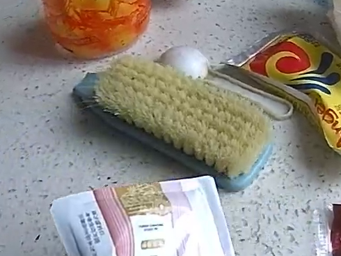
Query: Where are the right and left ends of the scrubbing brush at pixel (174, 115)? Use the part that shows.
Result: (266, 162) and (80, 73)
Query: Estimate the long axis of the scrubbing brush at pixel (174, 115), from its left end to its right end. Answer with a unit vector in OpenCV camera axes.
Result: (0.83, 0.41, -0.38)
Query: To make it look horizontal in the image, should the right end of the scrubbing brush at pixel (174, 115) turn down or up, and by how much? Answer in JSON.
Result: {"turn": "up", "degrees": 26}
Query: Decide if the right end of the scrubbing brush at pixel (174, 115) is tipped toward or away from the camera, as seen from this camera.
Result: Toward
